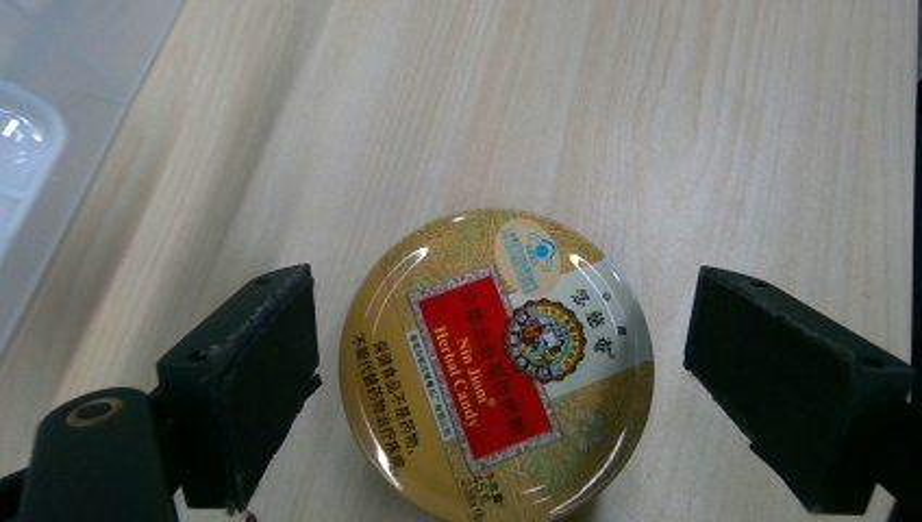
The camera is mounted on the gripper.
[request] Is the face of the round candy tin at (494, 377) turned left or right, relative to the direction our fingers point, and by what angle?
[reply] 0°.
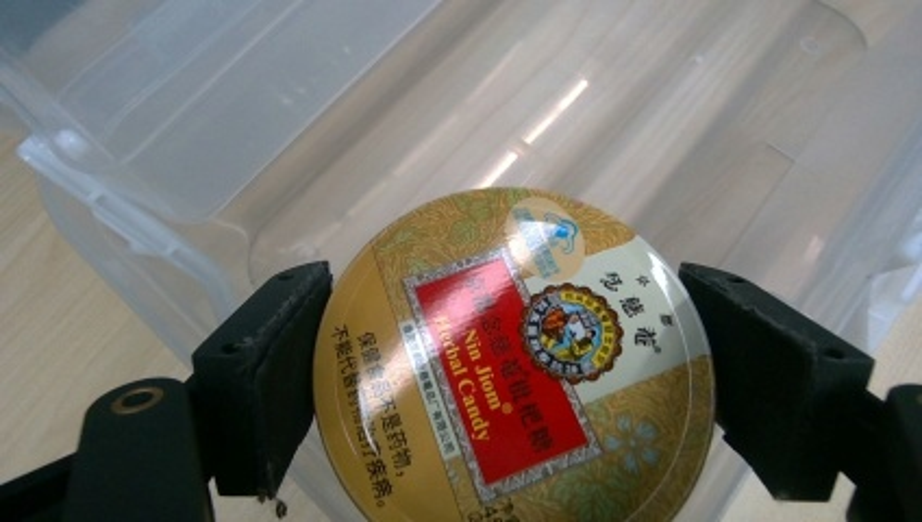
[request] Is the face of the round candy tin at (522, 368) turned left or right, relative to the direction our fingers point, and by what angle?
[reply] 1° left.
